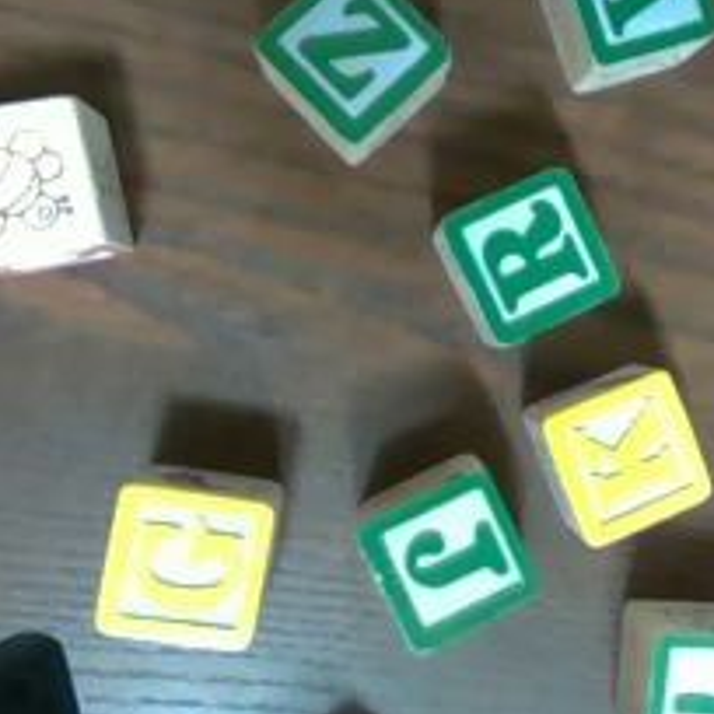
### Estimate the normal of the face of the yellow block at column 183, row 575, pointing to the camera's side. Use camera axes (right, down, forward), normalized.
[0.02, 0.04, -1.00]

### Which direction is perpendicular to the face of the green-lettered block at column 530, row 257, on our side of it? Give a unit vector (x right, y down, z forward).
[-0.02, 0.03, -1.00]

